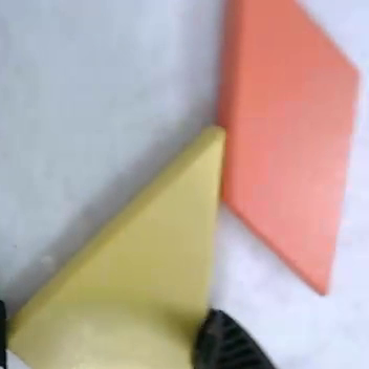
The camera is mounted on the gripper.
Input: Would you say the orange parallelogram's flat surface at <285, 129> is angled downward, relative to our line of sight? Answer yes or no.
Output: Yes
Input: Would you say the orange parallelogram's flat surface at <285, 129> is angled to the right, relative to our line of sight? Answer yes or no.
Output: Yes
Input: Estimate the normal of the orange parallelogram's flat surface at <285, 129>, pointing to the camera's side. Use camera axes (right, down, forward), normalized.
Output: [0.32, 0.21, -0.92]
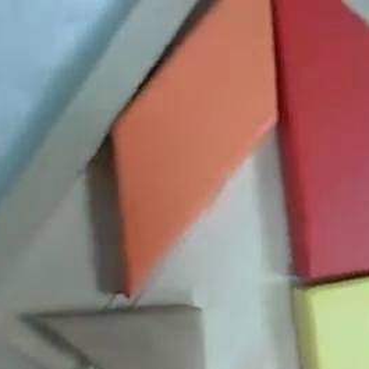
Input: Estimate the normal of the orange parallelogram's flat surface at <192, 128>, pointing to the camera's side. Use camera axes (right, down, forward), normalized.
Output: [0.16, -0.10, -0.98]
